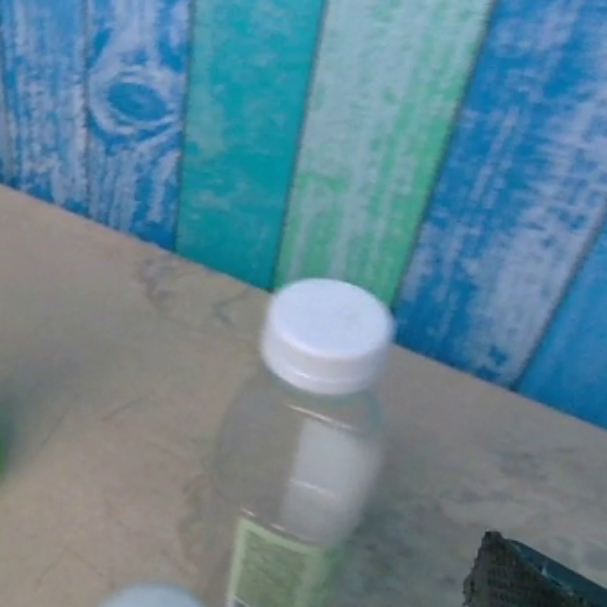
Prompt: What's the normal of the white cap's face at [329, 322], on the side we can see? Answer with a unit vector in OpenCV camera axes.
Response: (0.14, -0.73, -0.66)

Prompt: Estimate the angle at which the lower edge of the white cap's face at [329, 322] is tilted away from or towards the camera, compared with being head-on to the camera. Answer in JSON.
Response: {"direction": "towards", "degrees": 47}

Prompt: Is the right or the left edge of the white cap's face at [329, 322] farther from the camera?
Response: the right edge

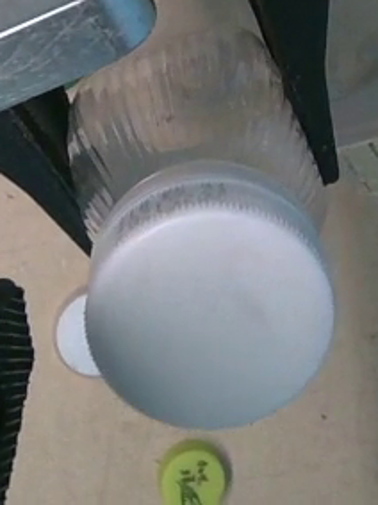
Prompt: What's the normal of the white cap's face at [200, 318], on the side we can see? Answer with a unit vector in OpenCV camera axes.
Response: (0.02, 0.39, -0.92)

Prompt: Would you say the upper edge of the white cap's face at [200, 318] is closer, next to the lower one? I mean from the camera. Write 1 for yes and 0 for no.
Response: 1

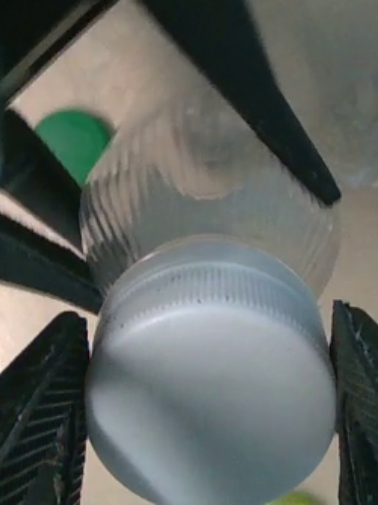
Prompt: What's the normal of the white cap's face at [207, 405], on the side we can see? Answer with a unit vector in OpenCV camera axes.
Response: (-0.03, 0.41, -0.91)

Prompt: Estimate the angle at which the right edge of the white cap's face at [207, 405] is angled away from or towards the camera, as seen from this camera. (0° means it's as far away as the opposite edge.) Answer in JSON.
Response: {"direction": "none", "degrees": 0}

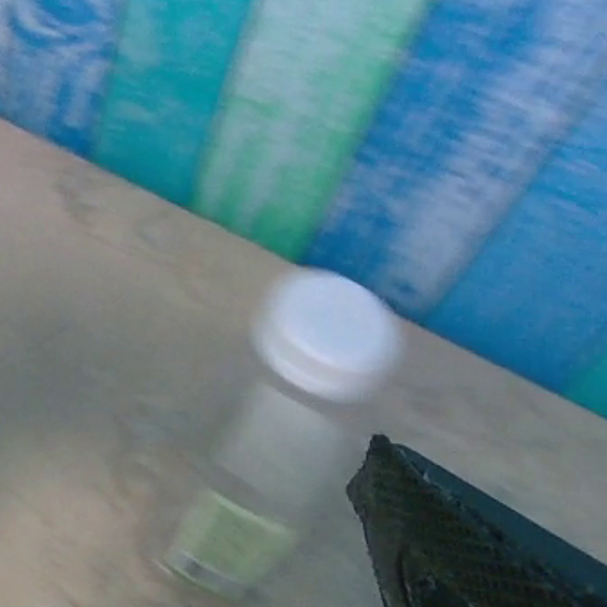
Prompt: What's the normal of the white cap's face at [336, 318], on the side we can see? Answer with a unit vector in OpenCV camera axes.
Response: (0.33, -0.58, -0.74)

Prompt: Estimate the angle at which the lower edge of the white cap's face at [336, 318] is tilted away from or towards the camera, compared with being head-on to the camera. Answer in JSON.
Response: {"direction": "towards", "degrees": 37}

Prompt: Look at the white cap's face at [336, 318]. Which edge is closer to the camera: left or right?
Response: the left edge

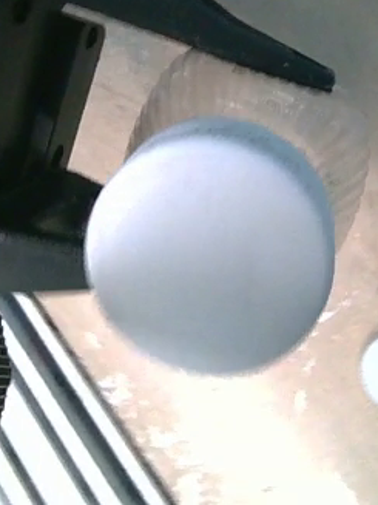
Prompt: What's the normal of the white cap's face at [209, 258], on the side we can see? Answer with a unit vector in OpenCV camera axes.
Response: (-0.23, 0.27, -0.93)

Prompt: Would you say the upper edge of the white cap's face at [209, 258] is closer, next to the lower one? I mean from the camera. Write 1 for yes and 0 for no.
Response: 1

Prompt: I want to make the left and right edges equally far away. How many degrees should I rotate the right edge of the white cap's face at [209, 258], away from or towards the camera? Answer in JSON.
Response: {"turn": "away", "degrees": 12}

